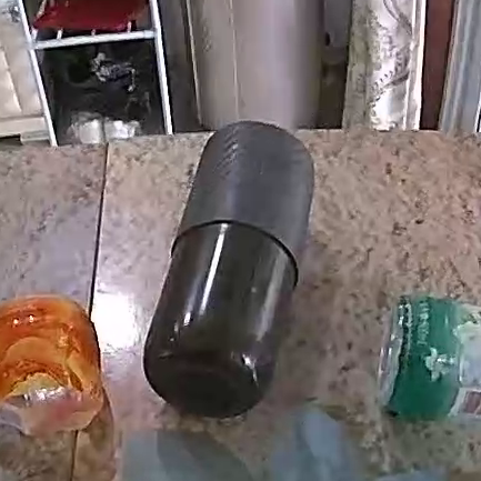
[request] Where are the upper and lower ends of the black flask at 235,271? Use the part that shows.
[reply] 268,123 and 195,418
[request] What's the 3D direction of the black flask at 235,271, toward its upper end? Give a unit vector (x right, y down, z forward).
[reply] (0.20, -0.78, 0.59)
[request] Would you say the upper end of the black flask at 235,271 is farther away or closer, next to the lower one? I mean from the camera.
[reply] Farther away.
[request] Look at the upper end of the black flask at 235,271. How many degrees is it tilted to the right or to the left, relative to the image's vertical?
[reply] To the right by 14°.
